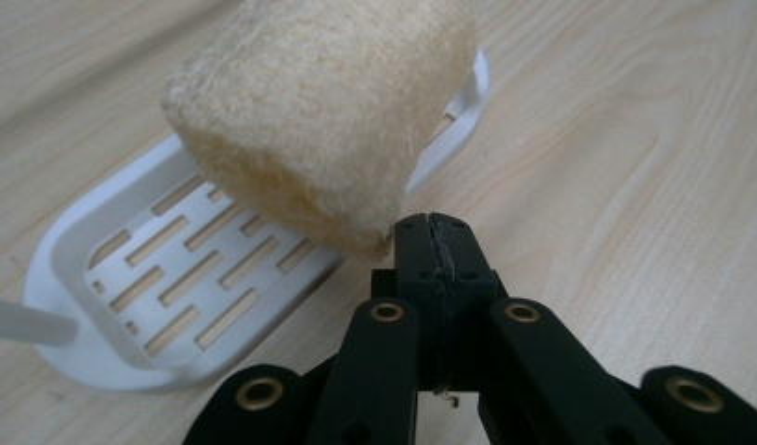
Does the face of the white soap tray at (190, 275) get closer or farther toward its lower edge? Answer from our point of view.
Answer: closer
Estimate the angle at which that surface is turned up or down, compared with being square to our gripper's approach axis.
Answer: up by 41°
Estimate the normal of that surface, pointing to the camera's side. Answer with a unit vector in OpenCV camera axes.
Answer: (0.02, -0.39, -0.92)
